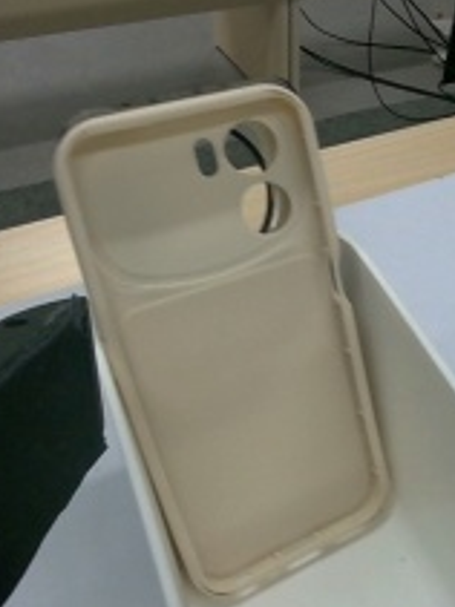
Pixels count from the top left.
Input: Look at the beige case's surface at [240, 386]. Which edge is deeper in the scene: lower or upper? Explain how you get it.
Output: Normal (right, down, forward): (0.25, 0.15, -0.96)
Result: the lower edge
